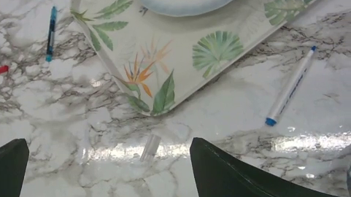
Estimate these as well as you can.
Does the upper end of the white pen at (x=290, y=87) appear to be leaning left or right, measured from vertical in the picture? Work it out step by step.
Ends: upper (x=315, y=46); lower (x=268, y=125)
Result: Right.

